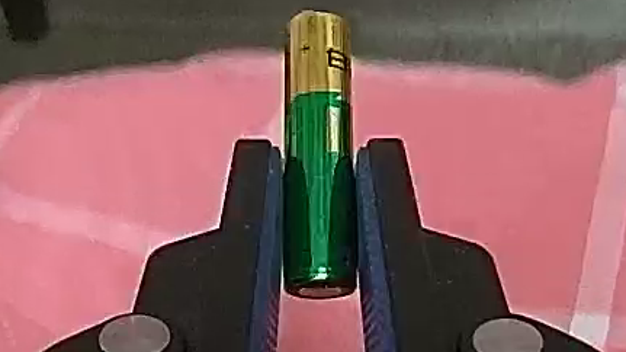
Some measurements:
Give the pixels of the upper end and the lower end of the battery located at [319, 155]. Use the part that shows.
[315, 10] and [322, 298]
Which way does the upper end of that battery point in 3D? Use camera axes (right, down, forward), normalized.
x=-0.02, y=-0.84, z=0.54
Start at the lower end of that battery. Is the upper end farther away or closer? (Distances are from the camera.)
farther away
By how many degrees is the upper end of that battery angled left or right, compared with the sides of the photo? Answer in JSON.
{"direction": "left", "degrees": 1}
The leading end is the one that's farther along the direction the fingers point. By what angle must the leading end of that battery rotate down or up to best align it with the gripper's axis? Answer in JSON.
{"turn": "down", "degrees": 27}
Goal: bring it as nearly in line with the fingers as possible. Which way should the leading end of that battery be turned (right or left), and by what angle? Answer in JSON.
{"turn": "right", "degrees": 1}
